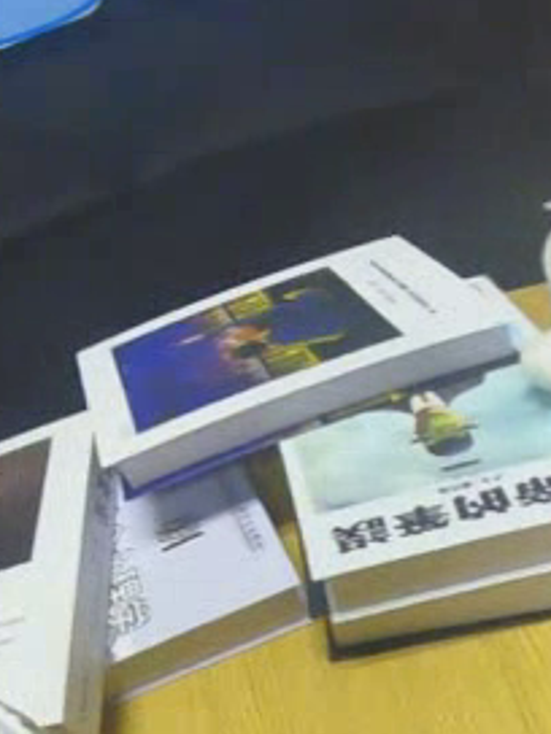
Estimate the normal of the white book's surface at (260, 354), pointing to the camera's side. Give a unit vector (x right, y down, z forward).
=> x=-0.35, y=-0.80, z=-0.49
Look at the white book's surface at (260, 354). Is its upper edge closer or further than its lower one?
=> further
